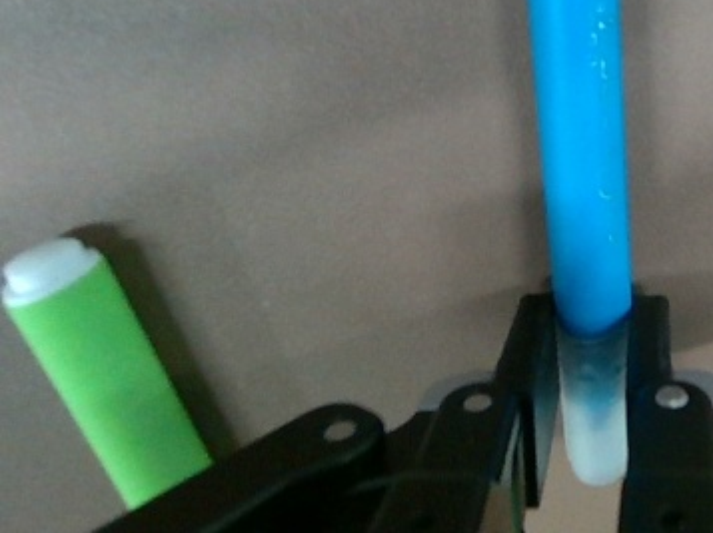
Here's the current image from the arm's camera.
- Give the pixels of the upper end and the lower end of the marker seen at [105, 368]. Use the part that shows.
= [41, 245] and [169, 491]
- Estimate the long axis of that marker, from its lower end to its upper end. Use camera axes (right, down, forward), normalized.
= x=-0.35, y=-0.84, z=-0.40
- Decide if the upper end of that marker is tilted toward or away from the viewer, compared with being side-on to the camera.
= Toward.
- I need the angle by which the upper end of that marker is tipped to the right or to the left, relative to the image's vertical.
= 28 degrees left.
